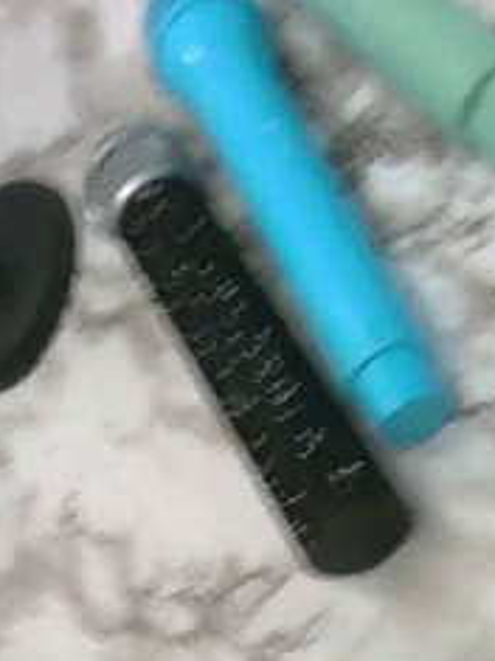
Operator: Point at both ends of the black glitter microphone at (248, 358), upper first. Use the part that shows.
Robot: (108, 136) and (377, 565)
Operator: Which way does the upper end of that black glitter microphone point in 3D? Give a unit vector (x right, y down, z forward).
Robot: [-0.40, -0.60, 0.69]
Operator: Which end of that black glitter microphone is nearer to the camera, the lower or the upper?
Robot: Lower
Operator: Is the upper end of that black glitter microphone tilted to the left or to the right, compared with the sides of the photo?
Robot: Left
